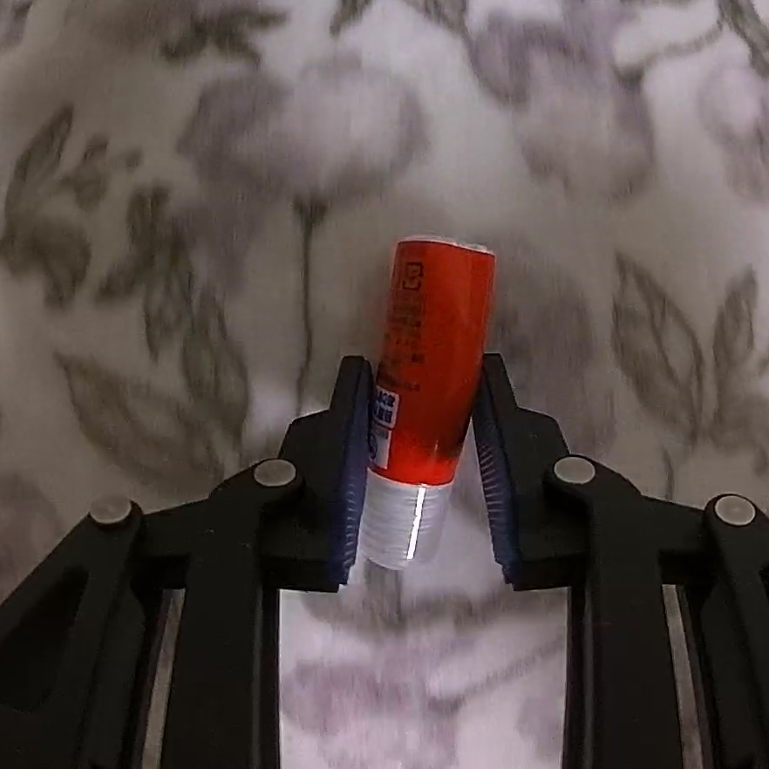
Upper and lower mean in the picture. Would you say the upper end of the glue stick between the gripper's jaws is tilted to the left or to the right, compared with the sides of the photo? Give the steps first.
Ends: upper 450,240; lower 394,569
Result: to the right
